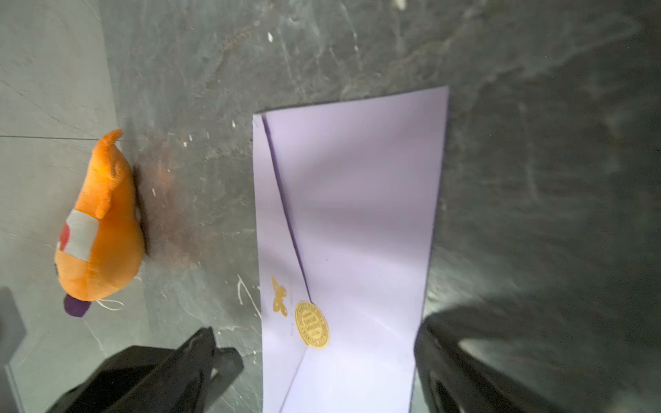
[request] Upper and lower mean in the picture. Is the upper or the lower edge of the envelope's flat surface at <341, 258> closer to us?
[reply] the upper edge
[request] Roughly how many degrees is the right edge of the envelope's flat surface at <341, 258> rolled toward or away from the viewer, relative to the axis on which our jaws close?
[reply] toward the viewer by 39°
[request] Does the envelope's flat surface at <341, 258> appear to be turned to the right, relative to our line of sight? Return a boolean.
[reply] false
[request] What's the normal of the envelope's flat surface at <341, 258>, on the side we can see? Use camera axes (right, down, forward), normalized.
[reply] (-0.60, 0.16, -0.78)
